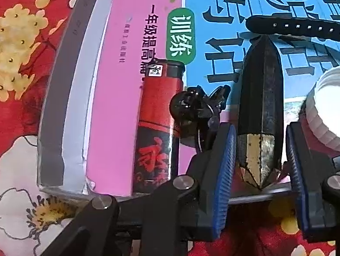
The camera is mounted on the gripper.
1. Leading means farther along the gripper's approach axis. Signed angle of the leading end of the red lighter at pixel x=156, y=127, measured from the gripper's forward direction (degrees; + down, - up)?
-40
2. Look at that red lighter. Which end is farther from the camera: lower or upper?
The upper end
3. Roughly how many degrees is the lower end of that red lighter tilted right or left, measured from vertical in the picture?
3 deg left
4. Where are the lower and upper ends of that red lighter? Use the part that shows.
x=154, y=195 and x=162, y=58
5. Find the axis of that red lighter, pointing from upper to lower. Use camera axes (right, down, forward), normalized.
(-0.04, 0.93, -0.35)
